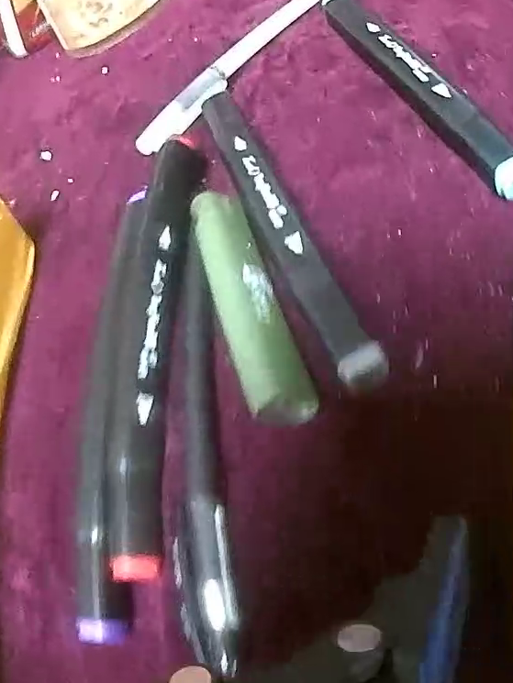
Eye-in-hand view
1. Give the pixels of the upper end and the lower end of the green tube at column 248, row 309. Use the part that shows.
column 214, row 187 and column 290, row 429
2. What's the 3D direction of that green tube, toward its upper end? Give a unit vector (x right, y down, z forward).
(-0.28, -0.79, 0.55)
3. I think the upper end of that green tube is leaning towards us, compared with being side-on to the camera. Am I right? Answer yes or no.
no
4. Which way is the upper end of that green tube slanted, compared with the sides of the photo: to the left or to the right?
to the left
